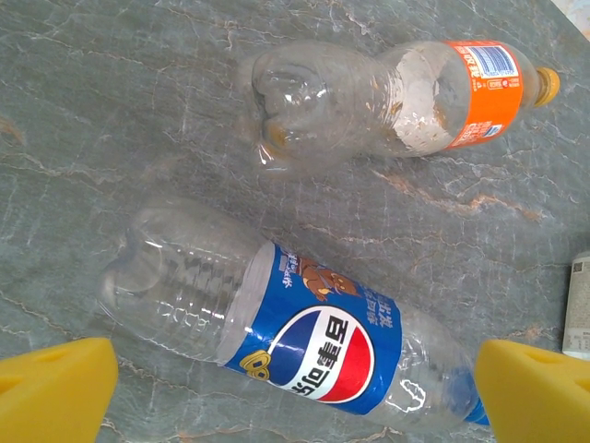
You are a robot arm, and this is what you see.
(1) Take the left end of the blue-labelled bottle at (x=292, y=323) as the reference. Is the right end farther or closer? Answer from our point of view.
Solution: farther
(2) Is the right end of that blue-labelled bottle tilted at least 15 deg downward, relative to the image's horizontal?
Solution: yep
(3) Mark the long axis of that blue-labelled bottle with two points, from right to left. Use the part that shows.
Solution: (x=489, y=411) and (x=118, y=244)
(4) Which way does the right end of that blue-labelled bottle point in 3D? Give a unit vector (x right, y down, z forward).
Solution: [0.85, 0.46, 0.27]
